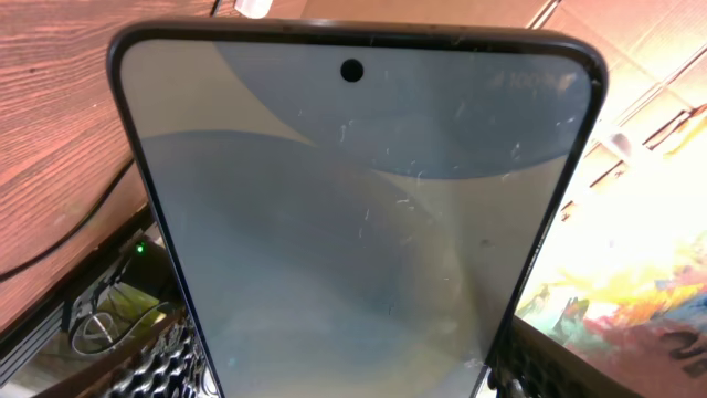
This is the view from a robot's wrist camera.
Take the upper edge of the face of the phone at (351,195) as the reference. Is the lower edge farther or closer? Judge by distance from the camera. Farther
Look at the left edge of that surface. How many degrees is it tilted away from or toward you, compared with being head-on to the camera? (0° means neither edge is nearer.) Away by 2 degrees
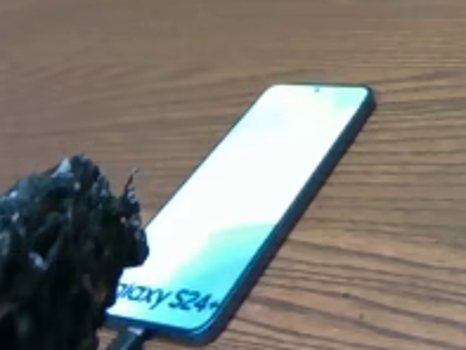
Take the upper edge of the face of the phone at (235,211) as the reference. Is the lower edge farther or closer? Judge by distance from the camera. Closer
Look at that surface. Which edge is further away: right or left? Left
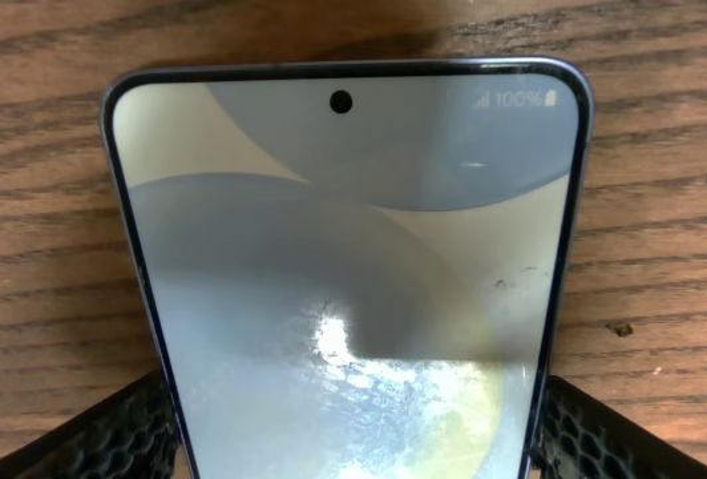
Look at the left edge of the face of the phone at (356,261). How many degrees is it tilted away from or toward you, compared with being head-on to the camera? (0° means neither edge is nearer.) Away by 2 degrees
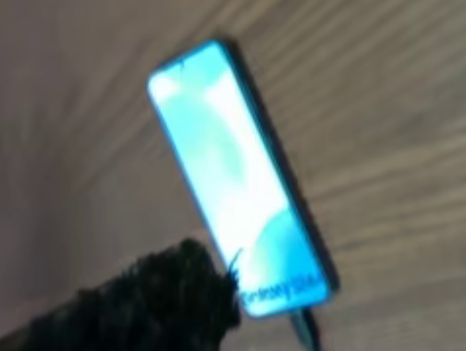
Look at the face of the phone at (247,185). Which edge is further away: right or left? Left
